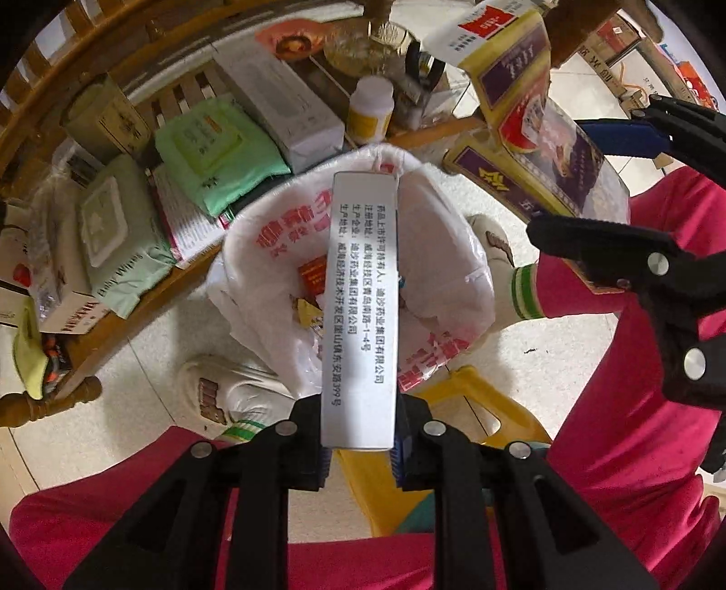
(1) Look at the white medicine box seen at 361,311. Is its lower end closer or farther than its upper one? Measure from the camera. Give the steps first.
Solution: Ends: lower 356,450; upper 366,171
Axis, upper to lower (right, down, forward): (-0.03, 0.98, -0.21)
Result: Closer.
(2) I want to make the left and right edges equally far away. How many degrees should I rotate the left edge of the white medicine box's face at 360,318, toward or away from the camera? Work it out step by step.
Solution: Normal (right, down, forward): (0.02, -0.21, -0.98)
Result: Turn it 1 deg away from the camera.
